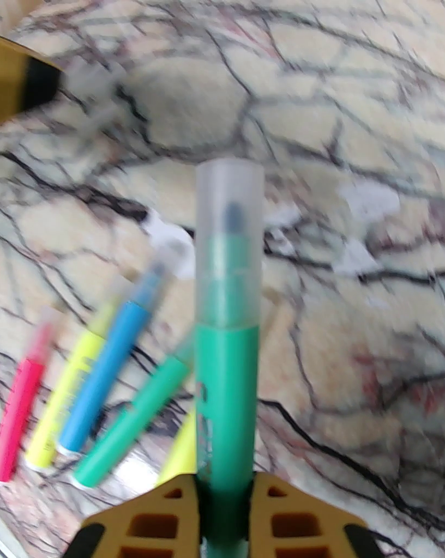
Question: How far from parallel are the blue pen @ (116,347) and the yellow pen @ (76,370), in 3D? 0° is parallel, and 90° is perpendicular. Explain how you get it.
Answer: Ends: upper (176,240); lower (64,454)
Axis, lower to upper (right, down, forward): [0.45, -0.86, 0.23]
Other ends: upper (130,271); lower (31,468)
Other axis, lower to upper: [0.47, -0.86, 0.19]
Result: 2°

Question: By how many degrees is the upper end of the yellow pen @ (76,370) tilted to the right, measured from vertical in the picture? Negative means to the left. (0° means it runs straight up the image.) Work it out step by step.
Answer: Ends: upper (130,271); lower (31,468)
Result: 27

